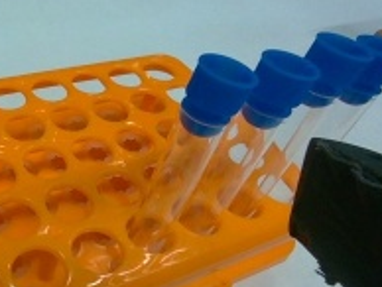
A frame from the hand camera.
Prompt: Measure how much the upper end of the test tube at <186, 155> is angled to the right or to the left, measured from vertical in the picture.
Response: right by 26°

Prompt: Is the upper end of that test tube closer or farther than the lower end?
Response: closer

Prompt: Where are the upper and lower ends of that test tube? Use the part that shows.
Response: <233, 59> and <140, 247>

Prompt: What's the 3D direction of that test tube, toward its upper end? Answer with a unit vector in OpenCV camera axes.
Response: (0.31, -0.67, -0.68)

